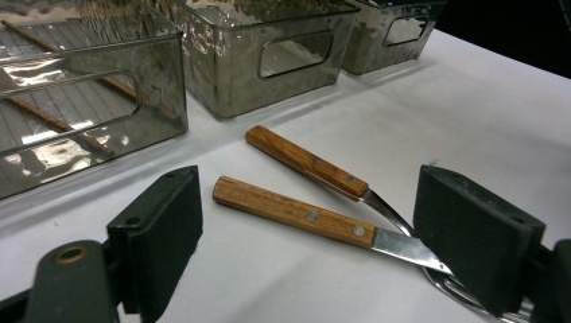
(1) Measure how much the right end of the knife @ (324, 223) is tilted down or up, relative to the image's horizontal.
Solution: 17° down.
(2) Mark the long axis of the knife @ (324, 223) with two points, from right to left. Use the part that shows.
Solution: (452, 262) and (214, 188)
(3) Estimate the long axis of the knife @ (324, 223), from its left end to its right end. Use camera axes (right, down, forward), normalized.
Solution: (0.95, 0.28, -0.11)
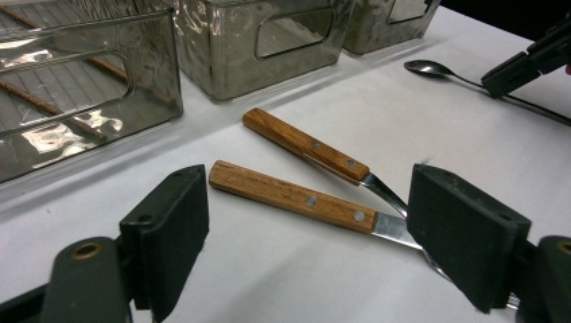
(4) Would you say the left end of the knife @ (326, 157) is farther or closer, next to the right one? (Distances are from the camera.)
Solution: Farther.
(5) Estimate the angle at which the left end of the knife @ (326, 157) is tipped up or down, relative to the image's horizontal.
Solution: 29° up.
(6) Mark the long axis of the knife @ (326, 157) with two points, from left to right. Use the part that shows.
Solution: (245, 112) and (412, 205)
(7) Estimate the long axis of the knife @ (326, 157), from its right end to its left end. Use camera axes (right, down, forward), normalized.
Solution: (-0.78, -0.47, 0.40)
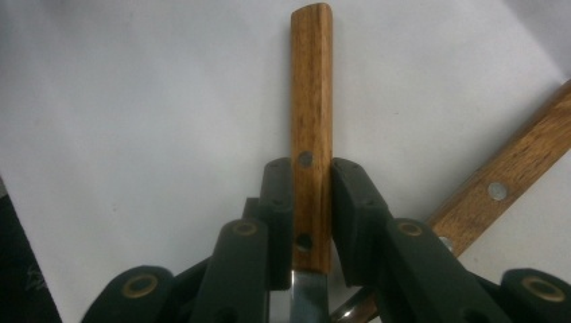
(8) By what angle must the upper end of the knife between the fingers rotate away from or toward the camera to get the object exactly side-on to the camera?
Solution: Turn it 8° toward the camera.
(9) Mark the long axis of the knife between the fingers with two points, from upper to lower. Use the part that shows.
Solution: (311, 3) and (311, 322)
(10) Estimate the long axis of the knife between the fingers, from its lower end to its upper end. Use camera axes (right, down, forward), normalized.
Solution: (0.01, -0.99, 0.11)
